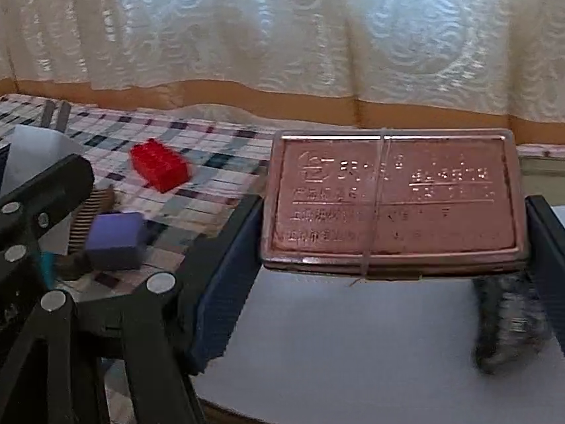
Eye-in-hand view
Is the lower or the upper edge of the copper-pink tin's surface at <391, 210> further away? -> upper
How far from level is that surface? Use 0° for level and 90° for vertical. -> 29°
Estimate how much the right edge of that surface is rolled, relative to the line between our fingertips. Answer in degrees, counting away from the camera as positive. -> -4
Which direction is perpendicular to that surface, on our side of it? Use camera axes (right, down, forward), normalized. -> x=-0.29, y=-0.39, z=-0.88
